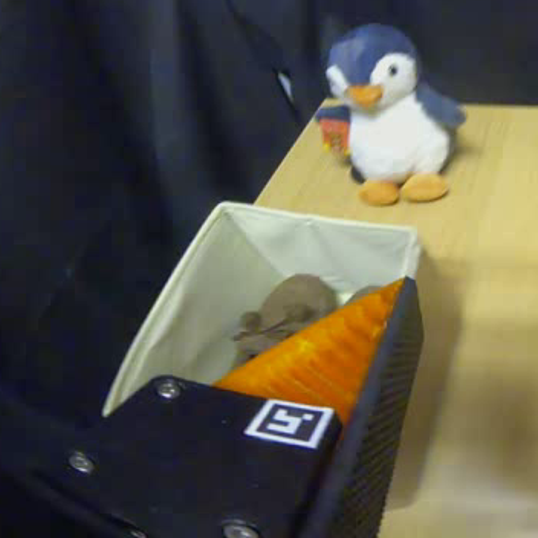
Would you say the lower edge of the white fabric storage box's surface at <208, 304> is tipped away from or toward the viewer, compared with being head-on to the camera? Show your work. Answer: Normal (right, down, forward): x=0.75, y=0.19, z=-0.63
Result: away
